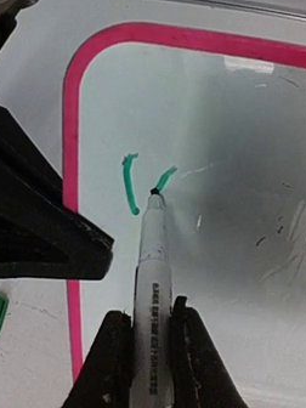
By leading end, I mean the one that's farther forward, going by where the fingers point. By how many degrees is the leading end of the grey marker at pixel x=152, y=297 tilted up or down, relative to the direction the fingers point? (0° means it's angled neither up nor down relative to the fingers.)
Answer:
down by 3°
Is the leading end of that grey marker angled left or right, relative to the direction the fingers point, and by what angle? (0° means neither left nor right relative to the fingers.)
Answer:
right by 1°
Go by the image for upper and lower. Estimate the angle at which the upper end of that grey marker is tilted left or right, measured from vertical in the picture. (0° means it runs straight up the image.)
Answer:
right by 1°
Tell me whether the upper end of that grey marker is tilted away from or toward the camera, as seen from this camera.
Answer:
away
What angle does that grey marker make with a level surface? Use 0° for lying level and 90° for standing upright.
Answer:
29°
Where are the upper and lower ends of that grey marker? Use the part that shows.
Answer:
x=154, y=186 and x=150, y=407
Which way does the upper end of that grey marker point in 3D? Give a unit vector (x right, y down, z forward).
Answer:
[0.01, -0.58, 0.82]
